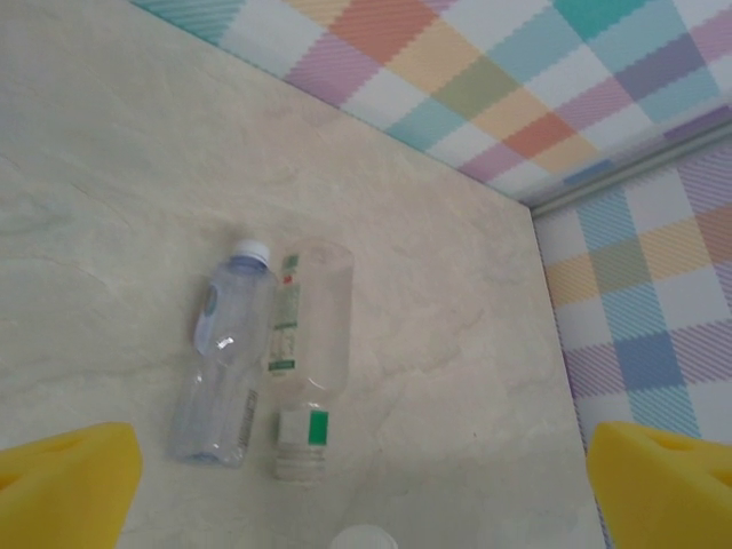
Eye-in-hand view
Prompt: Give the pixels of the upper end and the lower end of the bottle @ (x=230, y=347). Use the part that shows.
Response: (x=250, y=240) and (x=208, y=464)

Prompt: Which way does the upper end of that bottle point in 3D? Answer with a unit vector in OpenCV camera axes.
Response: [0.04, -0.88, 0.48]

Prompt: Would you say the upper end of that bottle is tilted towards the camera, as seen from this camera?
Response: no

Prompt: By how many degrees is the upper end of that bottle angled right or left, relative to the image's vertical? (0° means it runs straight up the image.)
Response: right by 11 degrees

